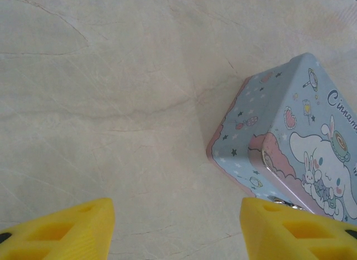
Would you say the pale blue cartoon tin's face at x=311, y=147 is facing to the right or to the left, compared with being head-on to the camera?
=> to the right
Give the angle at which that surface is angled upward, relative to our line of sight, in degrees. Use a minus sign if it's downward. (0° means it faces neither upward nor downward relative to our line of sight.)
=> 3
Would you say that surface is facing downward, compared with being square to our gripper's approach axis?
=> no
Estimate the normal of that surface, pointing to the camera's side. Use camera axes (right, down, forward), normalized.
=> (0.48, -0.07, -0.87)
